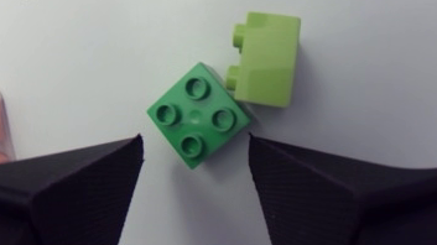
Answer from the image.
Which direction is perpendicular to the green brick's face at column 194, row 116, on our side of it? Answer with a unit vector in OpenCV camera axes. (-0.15, 0.09, -0.99)
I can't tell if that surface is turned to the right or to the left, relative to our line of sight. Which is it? left
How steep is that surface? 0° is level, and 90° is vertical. 3 deg
